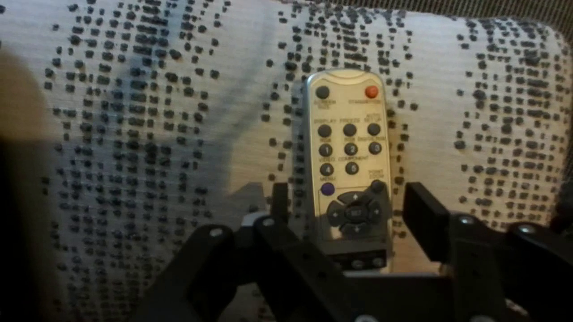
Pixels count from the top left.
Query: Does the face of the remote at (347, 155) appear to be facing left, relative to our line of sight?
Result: Nope.
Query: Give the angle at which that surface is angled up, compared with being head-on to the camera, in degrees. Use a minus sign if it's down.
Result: 2
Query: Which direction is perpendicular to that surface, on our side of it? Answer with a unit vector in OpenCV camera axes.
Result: (0.08, -0.02, -1.00)
